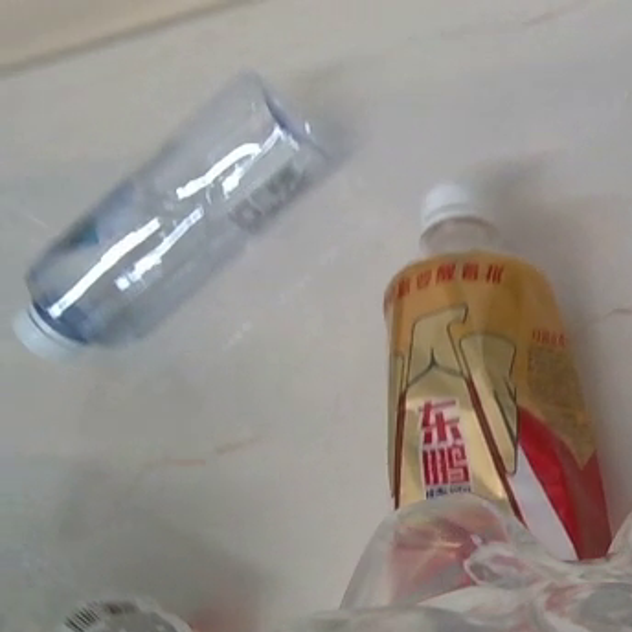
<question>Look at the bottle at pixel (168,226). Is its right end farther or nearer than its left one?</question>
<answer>nearer</answer>
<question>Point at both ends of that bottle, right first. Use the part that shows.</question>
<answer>(292,109) and (35,353)</answer>
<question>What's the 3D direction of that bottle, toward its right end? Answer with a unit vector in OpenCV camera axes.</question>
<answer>[0.70, -0.66, -0.29]</answer>
